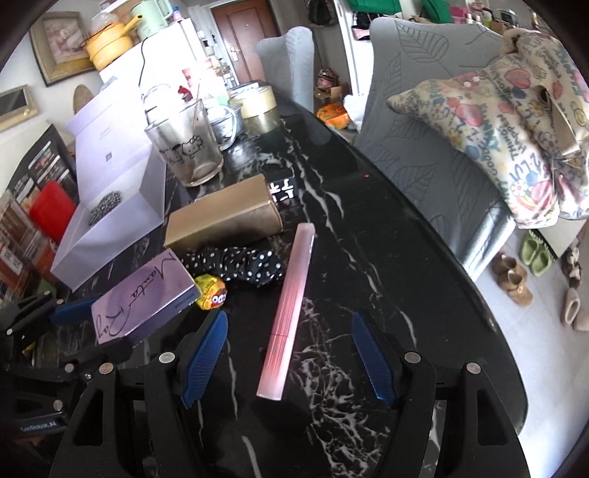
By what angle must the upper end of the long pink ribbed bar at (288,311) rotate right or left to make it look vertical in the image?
turn it 12° left

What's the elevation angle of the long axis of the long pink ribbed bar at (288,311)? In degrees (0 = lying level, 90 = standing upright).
1°

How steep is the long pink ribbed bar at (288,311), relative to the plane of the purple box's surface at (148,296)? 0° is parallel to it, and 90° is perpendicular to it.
7°

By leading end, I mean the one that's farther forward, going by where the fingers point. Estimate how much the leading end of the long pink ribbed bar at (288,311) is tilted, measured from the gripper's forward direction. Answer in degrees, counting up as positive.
42

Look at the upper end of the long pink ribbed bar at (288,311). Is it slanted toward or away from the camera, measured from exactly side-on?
away

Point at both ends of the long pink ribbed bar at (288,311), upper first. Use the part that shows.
(306,222) and (269,399)

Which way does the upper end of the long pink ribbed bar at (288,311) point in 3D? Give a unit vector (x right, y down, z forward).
(0.18, -0.79, 0.59)

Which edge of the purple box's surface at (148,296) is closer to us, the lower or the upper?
lower

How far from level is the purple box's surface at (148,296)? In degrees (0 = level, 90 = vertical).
12°

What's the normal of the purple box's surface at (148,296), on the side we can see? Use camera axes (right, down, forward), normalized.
(-0.02, -0.69, -0.72)

